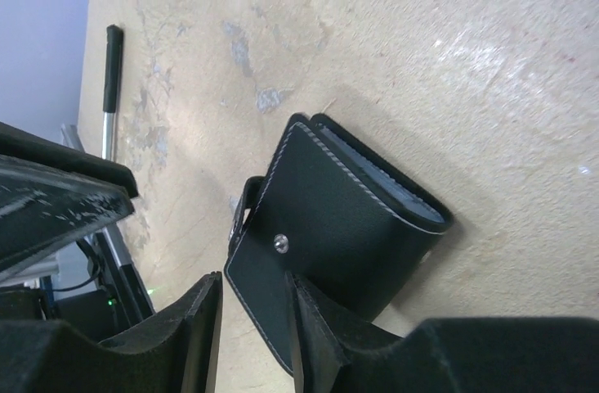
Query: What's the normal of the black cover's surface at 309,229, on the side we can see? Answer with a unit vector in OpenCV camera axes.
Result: x=-0.72, y=0.11, z=-0.69
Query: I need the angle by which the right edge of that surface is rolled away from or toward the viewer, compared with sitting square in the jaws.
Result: toward the viewer by 53°
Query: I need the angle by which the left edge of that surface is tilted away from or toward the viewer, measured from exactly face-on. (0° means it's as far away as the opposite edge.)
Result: away from the viewer by 45°
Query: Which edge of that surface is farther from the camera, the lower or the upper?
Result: the lower edge
